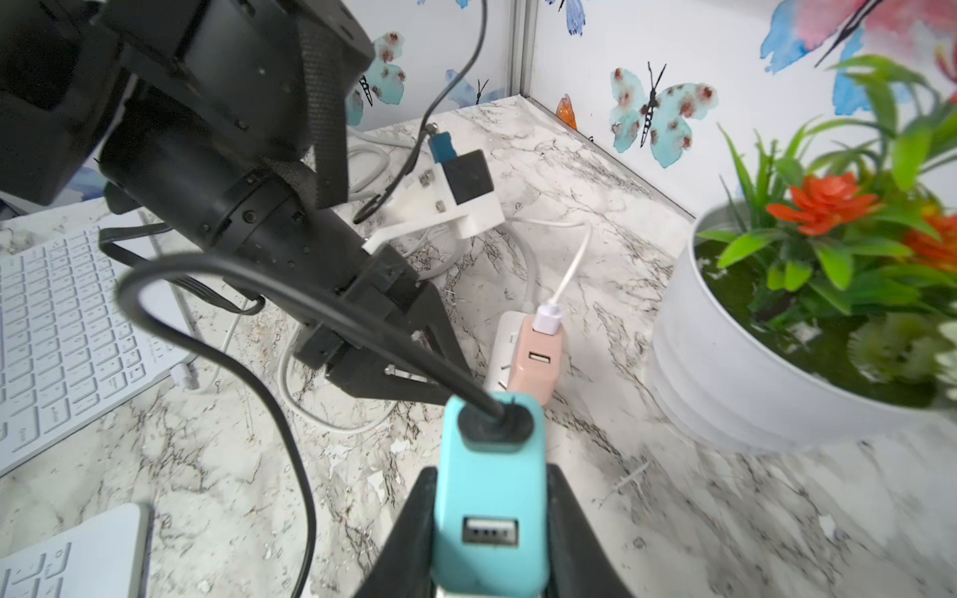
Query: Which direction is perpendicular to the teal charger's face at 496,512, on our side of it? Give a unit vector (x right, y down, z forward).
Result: x=0.02, y=-0.43, z=-0.90
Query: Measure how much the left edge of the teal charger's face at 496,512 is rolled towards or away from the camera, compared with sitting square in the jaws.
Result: Towards by 1 degree
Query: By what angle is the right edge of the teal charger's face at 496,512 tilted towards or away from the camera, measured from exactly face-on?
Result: Away by 4 degrees
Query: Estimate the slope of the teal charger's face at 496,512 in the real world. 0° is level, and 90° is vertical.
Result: 14 degrees
